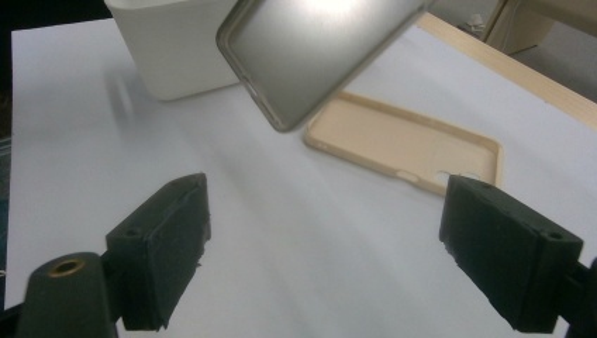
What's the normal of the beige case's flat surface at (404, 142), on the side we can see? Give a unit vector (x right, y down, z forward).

x=0.04, y=-0.63, z=-0.77

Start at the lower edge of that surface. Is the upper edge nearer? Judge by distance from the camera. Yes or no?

No.

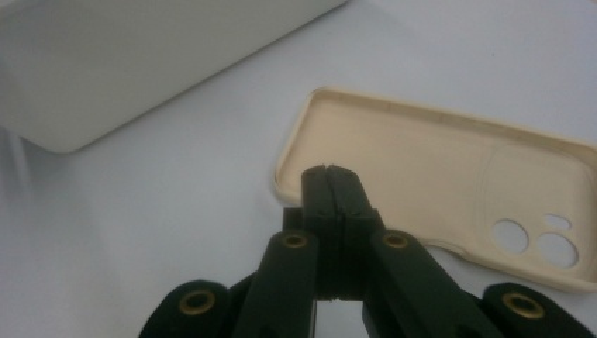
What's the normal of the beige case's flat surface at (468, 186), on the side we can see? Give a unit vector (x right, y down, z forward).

x=-0.10, y=-0.44, z=-0.89

